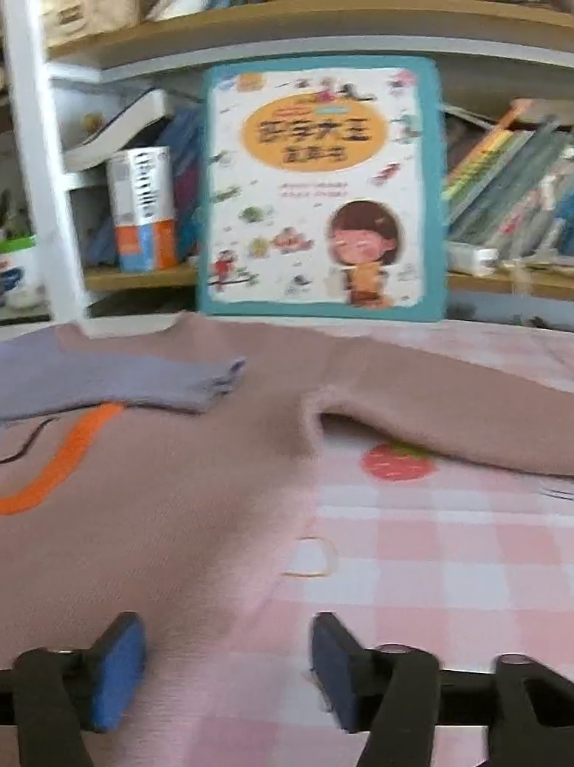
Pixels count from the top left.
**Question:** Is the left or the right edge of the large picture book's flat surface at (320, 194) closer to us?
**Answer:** The right edge

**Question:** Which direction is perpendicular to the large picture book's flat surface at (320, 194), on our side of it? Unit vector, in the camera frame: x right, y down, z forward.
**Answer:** [-0.21, 0.07, -0.98]

